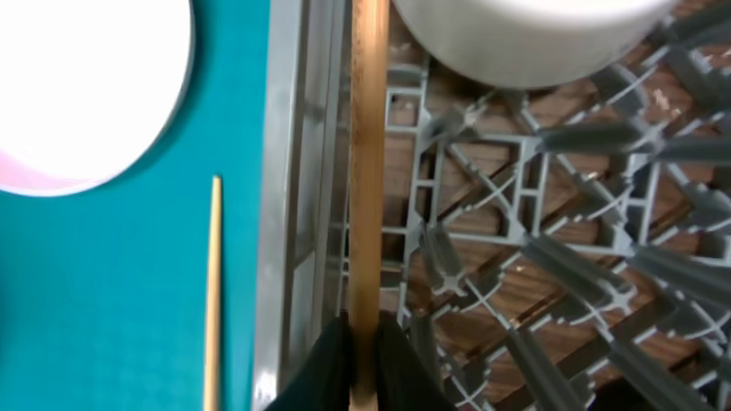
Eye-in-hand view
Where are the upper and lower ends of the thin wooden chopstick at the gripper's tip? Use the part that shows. x=370, y=0 and x=362, y=408
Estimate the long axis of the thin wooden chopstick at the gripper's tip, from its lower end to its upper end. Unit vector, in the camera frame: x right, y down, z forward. (0.02, -0.99, -0.16)
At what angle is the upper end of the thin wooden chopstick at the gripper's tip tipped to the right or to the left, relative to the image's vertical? Right by 1°
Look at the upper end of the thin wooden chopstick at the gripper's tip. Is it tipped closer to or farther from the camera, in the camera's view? Closer
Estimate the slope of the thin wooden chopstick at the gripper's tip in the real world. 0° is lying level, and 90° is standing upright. 0°
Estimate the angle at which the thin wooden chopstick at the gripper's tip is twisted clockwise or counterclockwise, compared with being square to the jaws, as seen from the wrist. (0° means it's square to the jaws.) CW by 1°
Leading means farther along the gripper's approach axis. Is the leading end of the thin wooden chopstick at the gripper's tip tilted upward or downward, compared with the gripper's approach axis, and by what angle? Up by 74°
